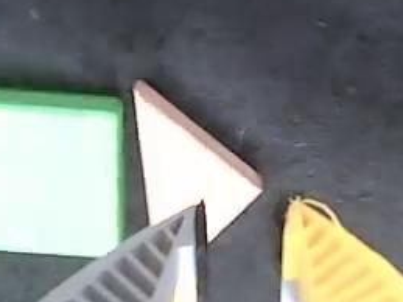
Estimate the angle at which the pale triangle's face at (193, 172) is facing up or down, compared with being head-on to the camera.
30 degrees down
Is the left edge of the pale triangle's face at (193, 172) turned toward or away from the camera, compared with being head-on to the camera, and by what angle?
4 degrees away from the camera
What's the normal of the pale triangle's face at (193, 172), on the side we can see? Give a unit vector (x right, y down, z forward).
[-0.05, 0.47, -0.88]
